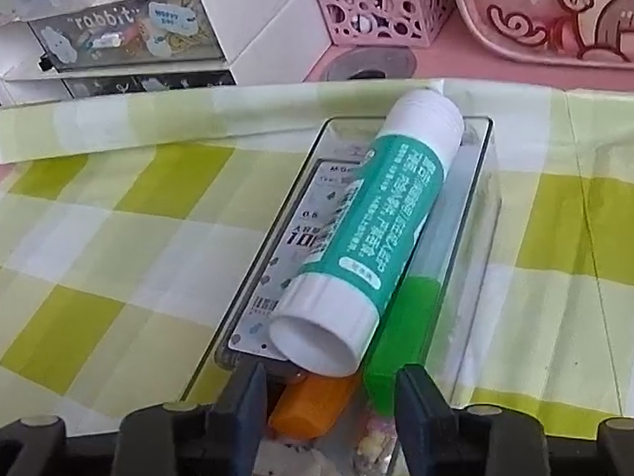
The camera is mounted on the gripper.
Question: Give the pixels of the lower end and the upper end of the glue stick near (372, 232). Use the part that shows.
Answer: (298, 367) and (444, 96)

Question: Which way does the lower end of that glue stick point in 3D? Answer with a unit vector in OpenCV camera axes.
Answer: [-0.43, 0.70, -0.58]

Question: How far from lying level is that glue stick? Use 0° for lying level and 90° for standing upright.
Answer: 4 degrees

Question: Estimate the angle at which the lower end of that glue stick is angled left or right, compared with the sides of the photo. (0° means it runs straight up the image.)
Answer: 28 degrees left

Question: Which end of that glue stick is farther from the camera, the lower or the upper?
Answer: upper

